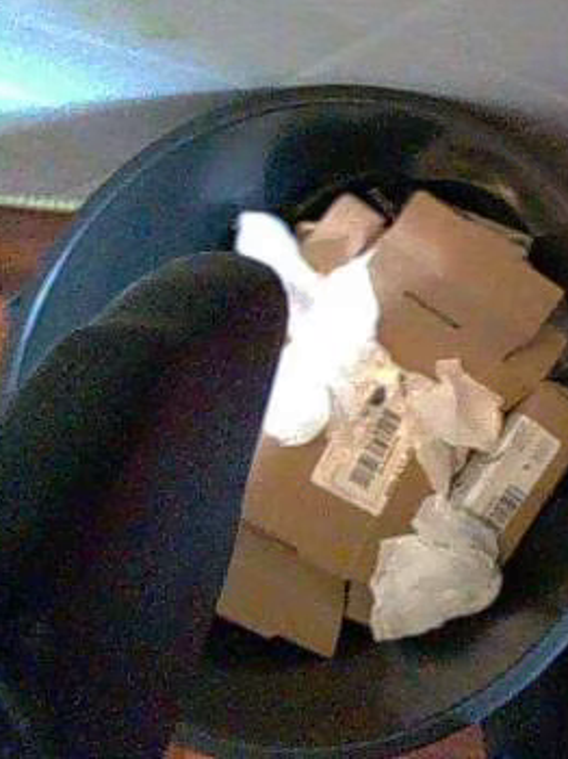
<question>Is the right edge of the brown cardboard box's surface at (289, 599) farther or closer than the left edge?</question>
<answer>farther</answer>
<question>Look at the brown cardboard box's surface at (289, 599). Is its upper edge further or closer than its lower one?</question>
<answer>further</answer>
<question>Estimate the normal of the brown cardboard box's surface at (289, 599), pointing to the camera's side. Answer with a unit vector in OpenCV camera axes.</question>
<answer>[0.50, -0.69, -0.52]</answer>
